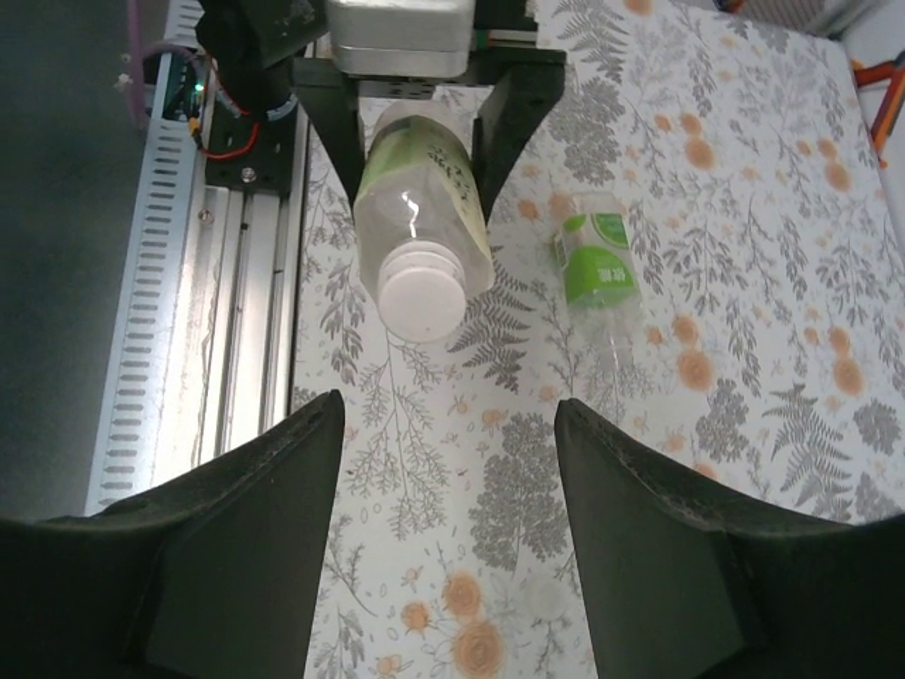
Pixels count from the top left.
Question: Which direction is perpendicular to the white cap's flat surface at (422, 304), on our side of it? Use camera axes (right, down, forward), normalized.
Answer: [0.10, 0.46, -0.88]

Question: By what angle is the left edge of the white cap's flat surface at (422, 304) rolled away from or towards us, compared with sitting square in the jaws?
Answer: 6° towards

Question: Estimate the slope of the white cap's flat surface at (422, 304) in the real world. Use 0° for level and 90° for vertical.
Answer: 45°

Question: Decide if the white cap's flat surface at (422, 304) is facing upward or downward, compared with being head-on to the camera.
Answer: Down

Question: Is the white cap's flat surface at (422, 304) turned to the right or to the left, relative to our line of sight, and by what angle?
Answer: 3° right

